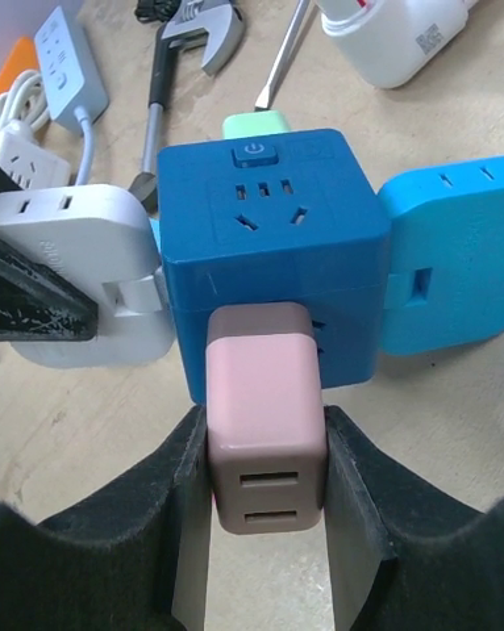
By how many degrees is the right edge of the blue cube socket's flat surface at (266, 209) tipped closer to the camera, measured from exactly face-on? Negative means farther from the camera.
7
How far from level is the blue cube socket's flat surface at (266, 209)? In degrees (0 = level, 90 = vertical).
36°
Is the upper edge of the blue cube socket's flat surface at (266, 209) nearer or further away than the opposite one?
further away
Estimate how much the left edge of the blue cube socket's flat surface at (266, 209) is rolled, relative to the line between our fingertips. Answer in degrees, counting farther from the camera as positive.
4
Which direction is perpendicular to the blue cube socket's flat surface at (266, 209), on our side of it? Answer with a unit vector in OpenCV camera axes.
x=-0.09, y=-0.65, z=-0.76
